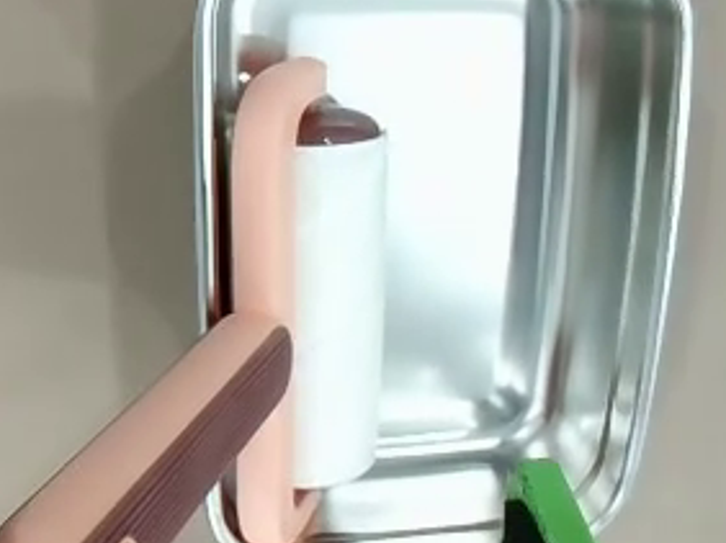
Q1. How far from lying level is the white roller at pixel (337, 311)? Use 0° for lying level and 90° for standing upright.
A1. 1 deg

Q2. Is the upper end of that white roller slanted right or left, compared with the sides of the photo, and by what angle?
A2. right by 3 deg

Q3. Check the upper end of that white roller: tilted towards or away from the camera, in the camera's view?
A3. towards the camera

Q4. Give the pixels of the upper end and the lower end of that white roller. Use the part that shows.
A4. (344, 133) and (328, 489)

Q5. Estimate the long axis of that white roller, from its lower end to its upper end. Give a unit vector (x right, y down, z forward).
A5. (0.05, -0.95, -0.31)

